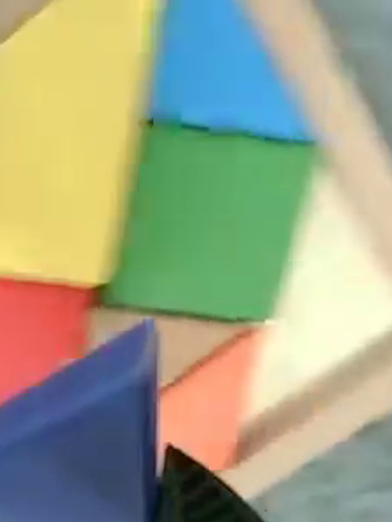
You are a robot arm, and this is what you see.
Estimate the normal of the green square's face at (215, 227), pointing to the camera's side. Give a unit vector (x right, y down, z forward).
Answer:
(0.16, 0.17, -0.97)
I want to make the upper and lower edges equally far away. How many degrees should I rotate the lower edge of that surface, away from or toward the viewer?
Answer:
Turn it toward the viewer by 8 degrees.
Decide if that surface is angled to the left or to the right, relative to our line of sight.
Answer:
Right.
